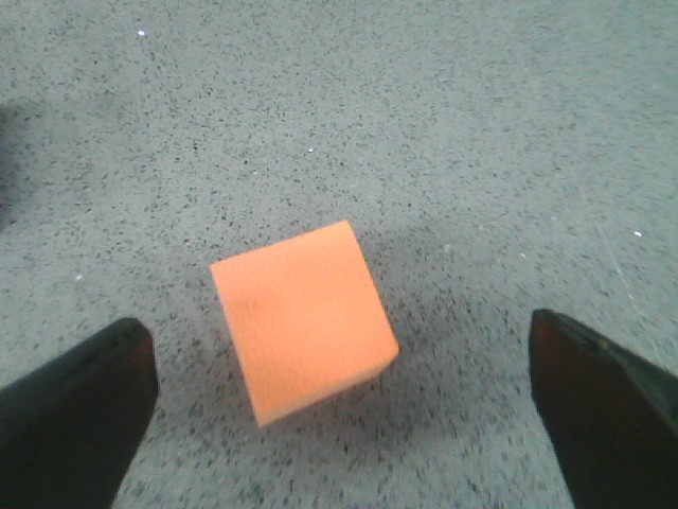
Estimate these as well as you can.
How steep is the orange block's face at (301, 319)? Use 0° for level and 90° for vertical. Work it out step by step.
Normal (right, down, forward): x=0.12, y=-0.34, z=-0.93
Up: x=0.13, y=-0.37, z=-0.92
Result: 2 deg
